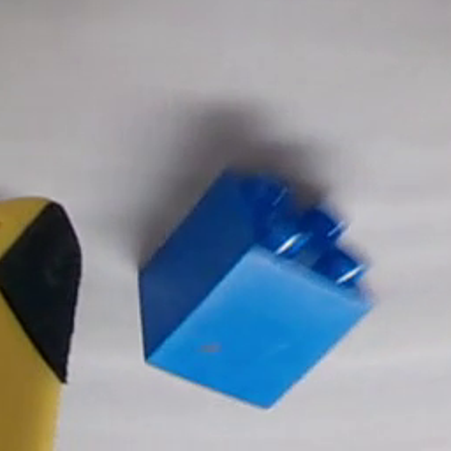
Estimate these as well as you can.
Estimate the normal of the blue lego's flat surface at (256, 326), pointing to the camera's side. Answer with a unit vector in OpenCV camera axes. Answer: (0.12, 0.54, -0.83)
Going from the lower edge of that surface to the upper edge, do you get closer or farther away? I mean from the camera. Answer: closer
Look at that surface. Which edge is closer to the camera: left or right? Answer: the left edge
